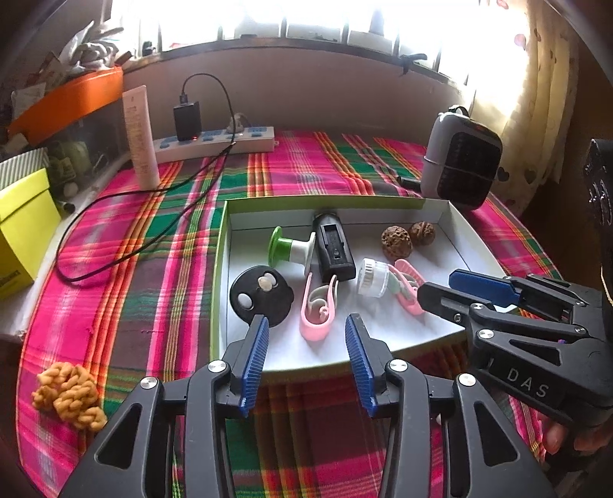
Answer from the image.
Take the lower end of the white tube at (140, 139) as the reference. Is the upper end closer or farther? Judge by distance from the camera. Closer
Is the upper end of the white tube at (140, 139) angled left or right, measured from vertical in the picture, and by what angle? 8° left
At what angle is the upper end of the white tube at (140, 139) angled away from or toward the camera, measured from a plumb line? 4° away
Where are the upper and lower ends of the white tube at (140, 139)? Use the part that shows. (135, 87) and (150, 190)
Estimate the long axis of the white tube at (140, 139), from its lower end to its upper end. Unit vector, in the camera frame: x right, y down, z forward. [0.08, -0.76, -0.64]
